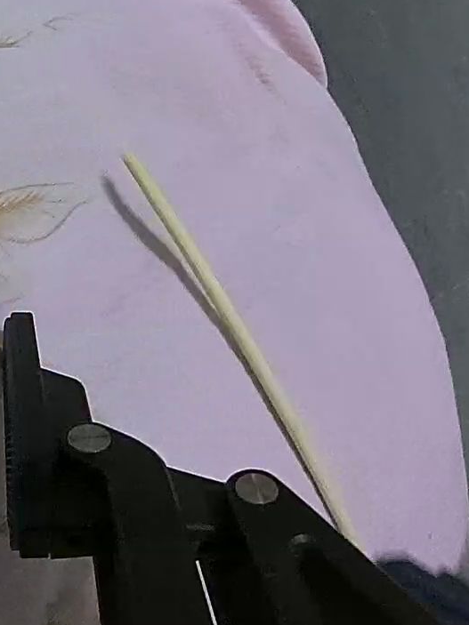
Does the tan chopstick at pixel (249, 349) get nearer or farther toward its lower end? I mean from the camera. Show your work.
Ends: lower (354, 549); upper (124, 155)
Axis, upper to lower (right, down, forward): (0.53, 0.84, 0.12)
Result: Farther.
